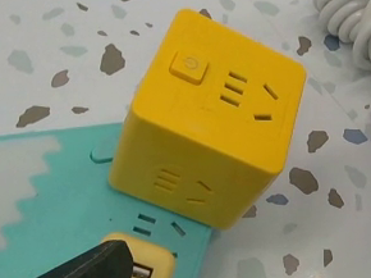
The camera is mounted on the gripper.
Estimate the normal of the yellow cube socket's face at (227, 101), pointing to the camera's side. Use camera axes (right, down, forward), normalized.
[0.25, -0.48, -0.84]
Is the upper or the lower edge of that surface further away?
upper
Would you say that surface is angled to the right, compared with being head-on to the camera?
yes
